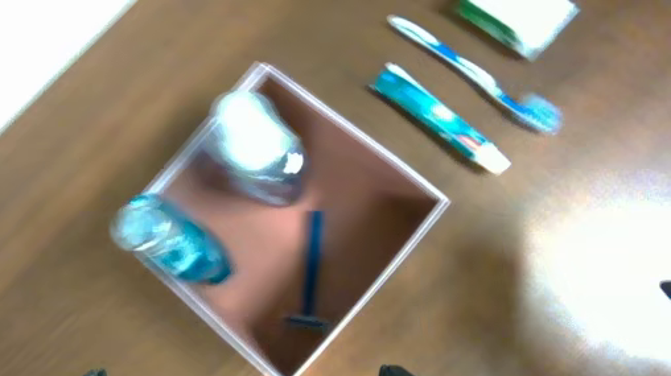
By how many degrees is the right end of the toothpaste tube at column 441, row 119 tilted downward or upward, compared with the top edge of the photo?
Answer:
39 deg down
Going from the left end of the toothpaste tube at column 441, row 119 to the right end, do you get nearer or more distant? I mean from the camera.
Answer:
nearer
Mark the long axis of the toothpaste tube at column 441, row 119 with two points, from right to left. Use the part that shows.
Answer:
column 504, row 170 and column 381, row 72
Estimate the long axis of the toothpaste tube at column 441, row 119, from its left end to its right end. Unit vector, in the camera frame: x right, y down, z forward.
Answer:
(0.71, 0.67, -0.21)
